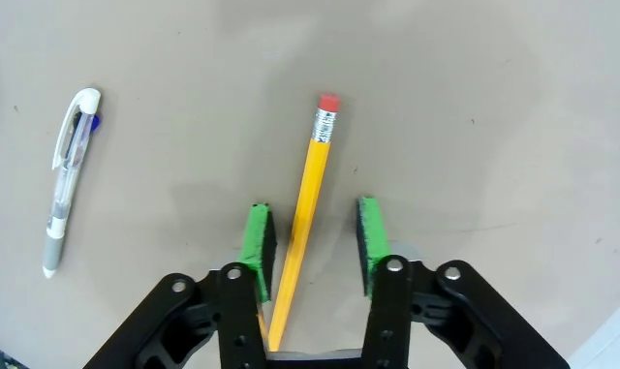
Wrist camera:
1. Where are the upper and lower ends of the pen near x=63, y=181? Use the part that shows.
x=88, y=86 and x=51, y=278
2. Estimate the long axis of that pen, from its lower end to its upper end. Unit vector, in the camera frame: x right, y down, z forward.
x=0.52, y=-0.75, z=-0.40
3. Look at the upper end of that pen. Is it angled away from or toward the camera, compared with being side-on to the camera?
Toward
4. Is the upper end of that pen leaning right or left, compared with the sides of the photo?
Right
